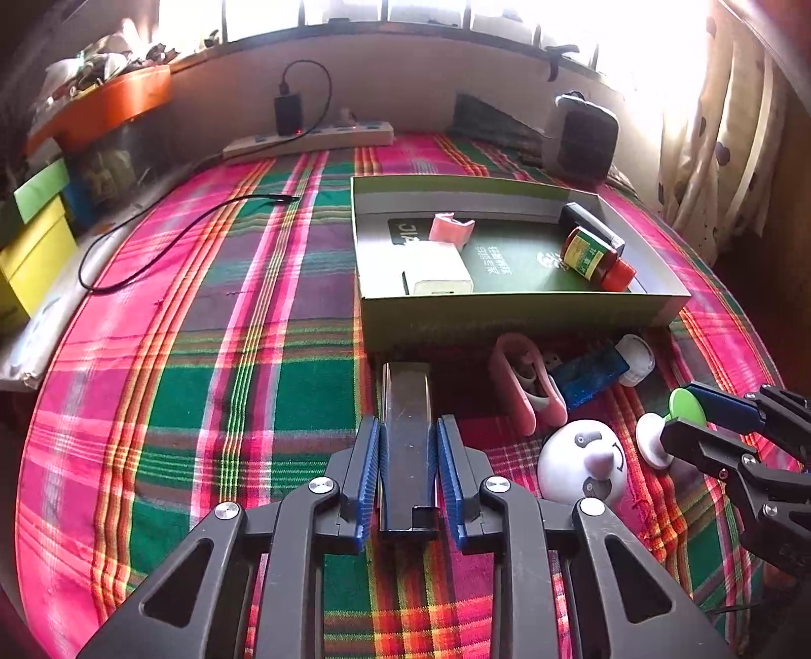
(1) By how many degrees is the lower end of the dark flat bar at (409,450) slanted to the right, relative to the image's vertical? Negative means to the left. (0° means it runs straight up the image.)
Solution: 0
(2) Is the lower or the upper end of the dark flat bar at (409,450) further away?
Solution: Upper
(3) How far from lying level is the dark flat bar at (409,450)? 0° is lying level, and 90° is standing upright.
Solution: 3°
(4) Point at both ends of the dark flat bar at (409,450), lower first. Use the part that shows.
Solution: (408,538) and (409,362)
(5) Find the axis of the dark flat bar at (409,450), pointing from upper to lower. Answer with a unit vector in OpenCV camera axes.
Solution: [-0.01, 0.71, -0.70]
